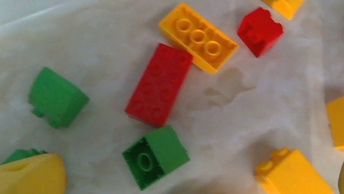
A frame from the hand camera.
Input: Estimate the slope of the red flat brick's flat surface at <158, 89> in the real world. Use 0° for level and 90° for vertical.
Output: 2°
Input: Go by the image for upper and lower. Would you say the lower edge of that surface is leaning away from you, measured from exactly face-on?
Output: Nope
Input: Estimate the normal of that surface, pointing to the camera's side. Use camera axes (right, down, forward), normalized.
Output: (-0.02, -0.24, -0.97)
